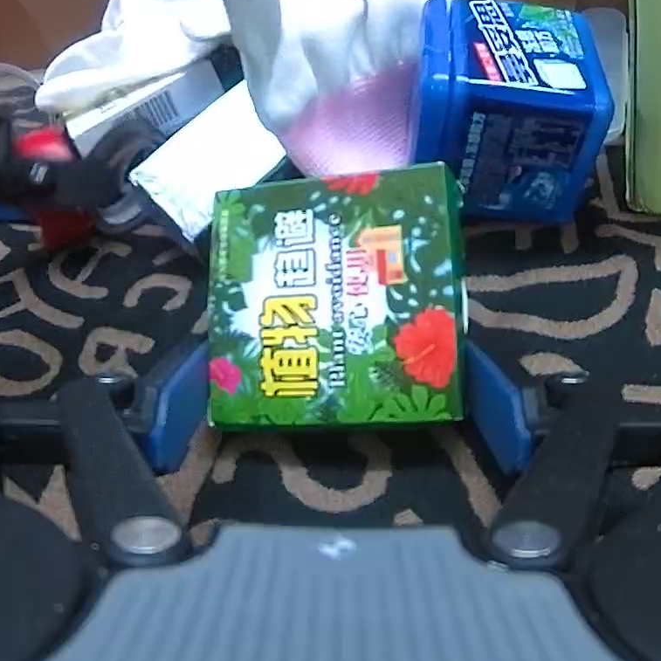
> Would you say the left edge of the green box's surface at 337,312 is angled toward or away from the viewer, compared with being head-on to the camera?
Away.
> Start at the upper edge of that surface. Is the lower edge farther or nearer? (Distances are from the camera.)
Nearer.
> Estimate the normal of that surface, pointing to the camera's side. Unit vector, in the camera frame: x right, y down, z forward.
(-0.26, -0.15, -0.95)
